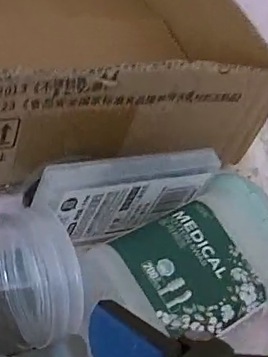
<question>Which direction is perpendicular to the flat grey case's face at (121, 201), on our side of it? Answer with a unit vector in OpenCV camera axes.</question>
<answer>(0.41, 0.77, -0.49)</answer>
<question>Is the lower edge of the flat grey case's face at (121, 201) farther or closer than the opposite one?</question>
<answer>Farther.</answer>
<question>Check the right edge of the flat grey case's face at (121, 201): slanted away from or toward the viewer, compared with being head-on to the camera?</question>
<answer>Away.</answer>
